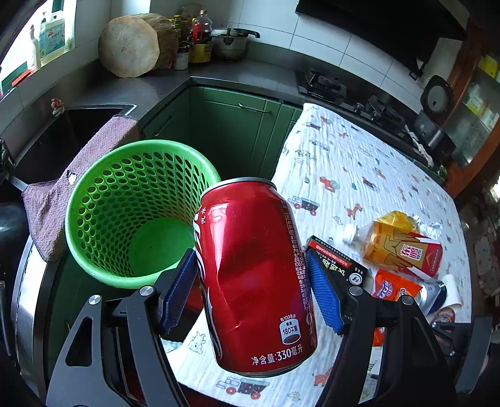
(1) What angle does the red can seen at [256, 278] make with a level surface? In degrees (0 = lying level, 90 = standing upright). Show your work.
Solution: Ends: lower [271, 376]; upper [241, 177]
Axis, upper to lower (right, down, forward): [0.14, 0.91, -0.38]
Up: [0.17, -0.58, -0.80]
Result: 12 deg
